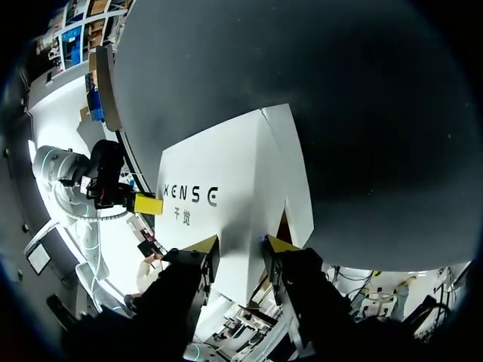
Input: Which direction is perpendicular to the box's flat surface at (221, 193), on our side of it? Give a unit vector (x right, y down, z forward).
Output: x=-0.66, y=-0.10, z=-0.74
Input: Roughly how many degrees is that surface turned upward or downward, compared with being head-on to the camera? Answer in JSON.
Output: {"direction": "up", "degrees": 4}
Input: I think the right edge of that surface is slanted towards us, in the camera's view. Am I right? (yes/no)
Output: Yes
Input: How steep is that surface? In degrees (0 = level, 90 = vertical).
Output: 34 degrees
